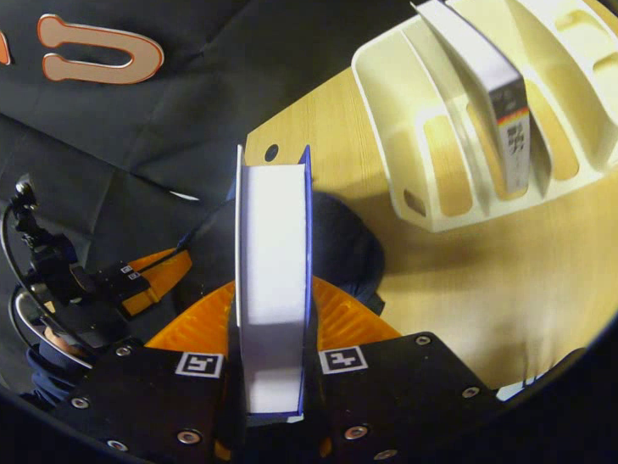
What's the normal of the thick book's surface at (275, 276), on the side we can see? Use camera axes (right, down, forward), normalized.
(0.19, -0.06, -0.98)
